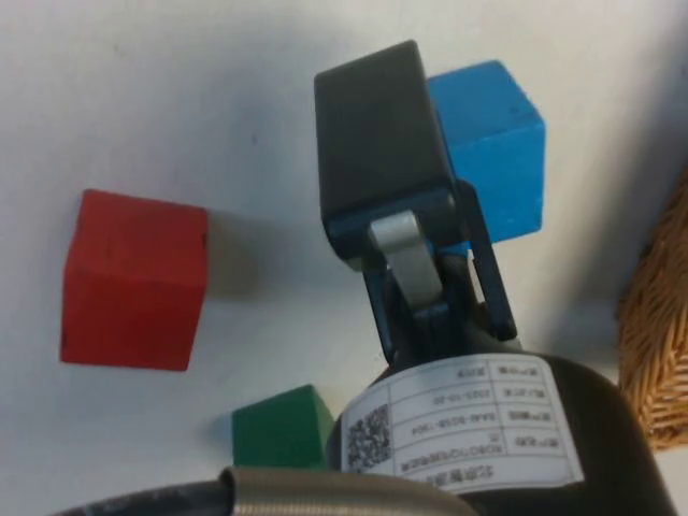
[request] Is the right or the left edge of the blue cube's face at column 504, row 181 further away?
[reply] right
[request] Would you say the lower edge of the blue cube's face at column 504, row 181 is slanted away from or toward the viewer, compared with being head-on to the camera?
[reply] away
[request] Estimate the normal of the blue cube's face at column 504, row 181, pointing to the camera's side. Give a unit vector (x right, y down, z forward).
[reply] [0.17, 0.62, -0.76]
